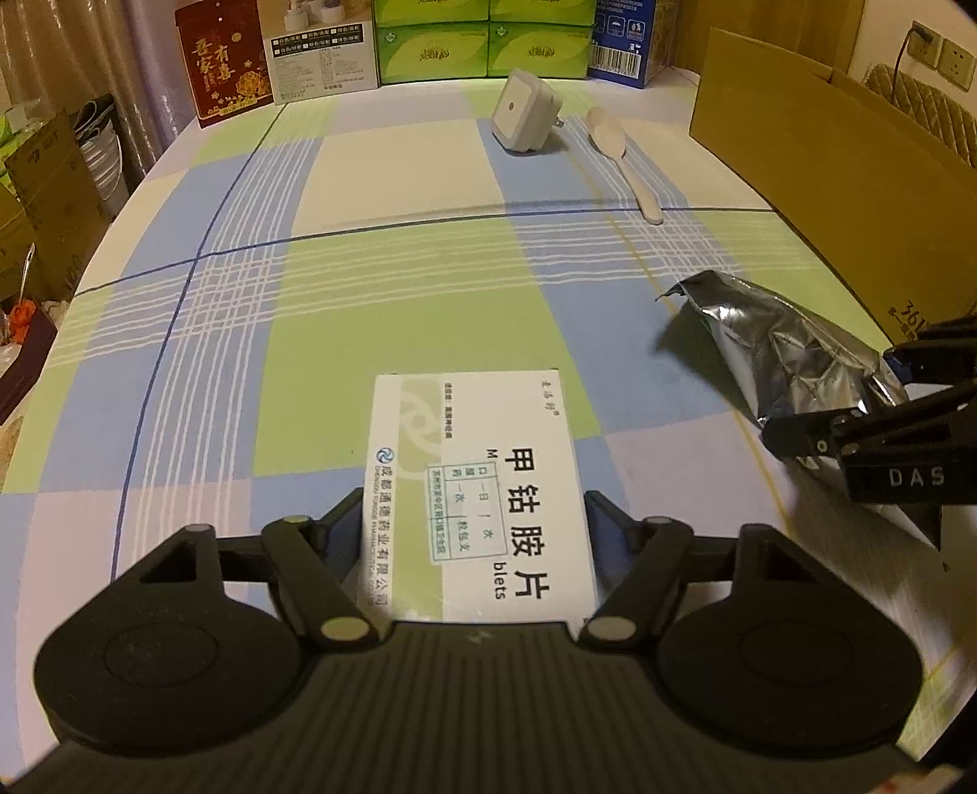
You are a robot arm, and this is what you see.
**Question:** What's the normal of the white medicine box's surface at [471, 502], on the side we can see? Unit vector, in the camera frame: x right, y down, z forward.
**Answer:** (0.03, -0.59, -0.80)

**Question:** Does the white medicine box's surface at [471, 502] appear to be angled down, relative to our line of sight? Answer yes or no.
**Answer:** no

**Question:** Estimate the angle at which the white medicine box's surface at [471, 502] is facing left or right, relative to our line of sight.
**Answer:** 0 degrees

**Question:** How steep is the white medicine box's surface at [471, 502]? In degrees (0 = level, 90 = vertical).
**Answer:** 2 degrees

